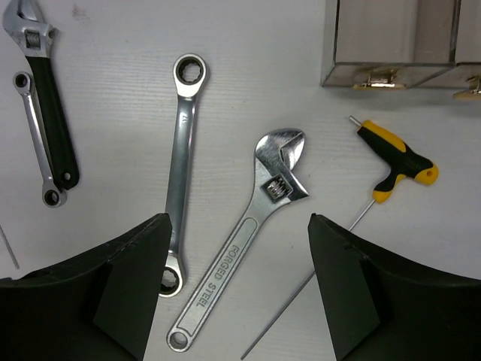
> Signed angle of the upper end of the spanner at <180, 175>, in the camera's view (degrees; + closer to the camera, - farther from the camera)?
6
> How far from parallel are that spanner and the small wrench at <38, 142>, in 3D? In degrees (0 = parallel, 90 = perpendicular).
19°
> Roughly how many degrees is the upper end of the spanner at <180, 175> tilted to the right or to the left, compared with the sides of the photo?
4° right
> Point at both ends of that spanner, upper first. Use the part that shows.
<189, 53> and <171, 296>
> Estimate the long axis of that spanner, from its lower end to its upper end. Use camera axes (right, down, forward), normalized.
(0.09, -0.99, -0.08)
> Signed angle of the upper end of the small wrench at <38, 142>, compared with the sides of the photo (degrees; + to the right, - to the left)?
-14
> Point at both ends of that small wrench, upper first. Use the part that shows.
<21, 72> and <55, 207>
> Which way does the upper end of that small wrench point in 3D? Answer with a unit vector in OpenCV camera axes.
(-0.23, -0.97, -0.04)
